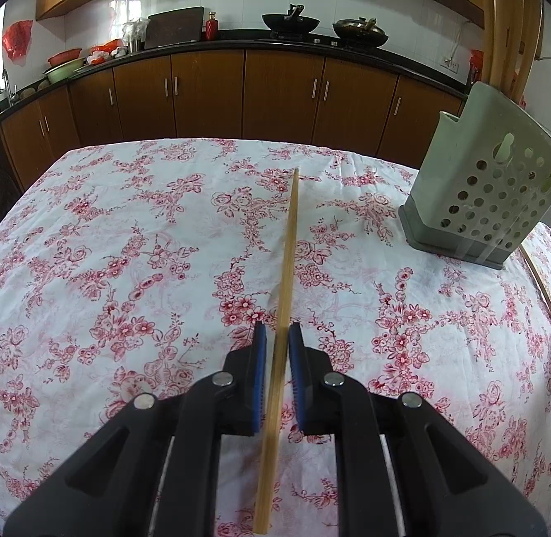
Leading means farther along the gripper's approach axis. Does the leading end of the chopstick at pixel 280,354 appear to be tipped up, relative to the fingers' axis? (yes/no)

Yes.

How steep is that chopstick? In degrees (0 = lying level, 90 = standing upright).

0 degrees.

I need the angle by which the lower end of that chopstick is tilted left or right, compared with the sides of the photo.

6 degrees left.

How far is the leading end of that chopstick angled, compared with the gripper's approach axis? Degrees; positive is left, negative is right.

-7

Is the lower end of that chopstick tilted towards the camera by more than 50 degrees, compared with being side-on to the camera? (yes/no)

No.

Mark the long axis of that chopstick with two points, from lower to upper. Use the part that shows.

259,534 and 296,168

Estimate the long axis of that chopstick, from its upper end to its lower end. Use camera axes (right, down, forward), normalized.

(-0.10, 0.77, -0.63)

